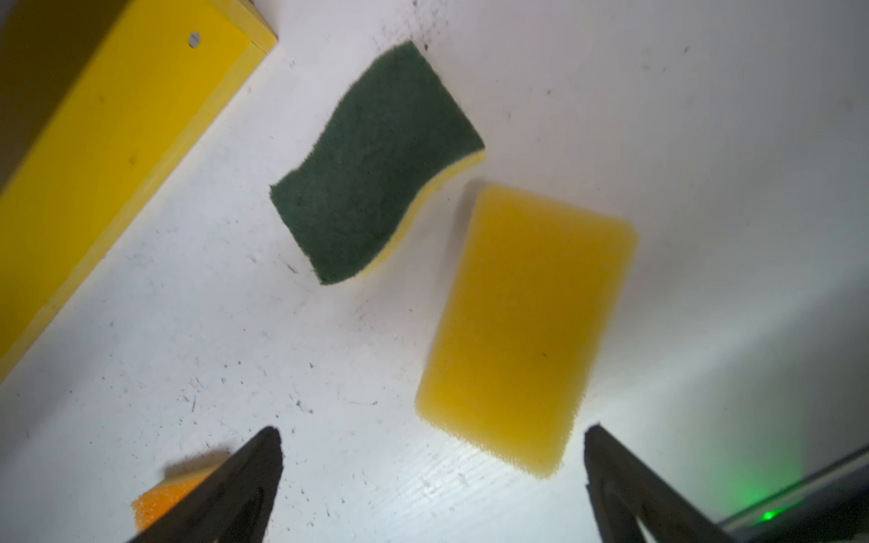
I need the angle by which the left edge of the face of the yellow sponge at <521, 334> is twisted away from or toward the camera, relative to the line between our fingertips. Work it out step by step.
Normal (right, down, forward): x=-0.26, y=0.02, z=-0.97
Line between the fingertips: x=1.00, y=0.00, z=0.01
Result: 16 degrees away.

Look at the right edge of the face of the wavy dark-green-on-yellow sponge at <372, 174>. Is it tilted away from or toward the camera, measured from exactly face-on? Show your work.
Normal (right, down, forward): x=-0.25, y=0.03, z=-0.97
Result: Toward.

